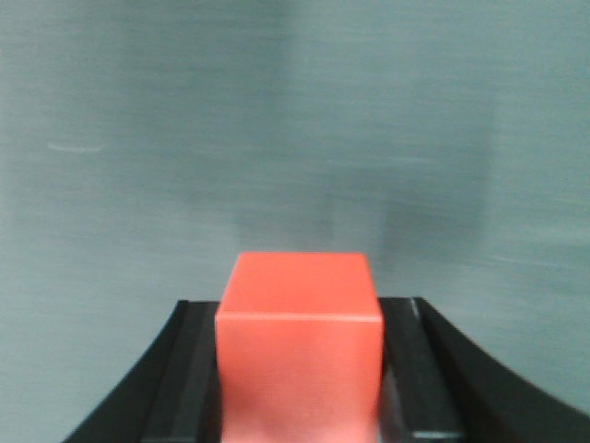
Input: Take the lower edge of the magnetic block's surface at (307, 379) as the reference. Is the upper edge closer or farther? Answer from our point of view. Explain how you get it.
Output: Normal (right, down, forward): (-0.01, 0.29, -0.96)
Result: closer
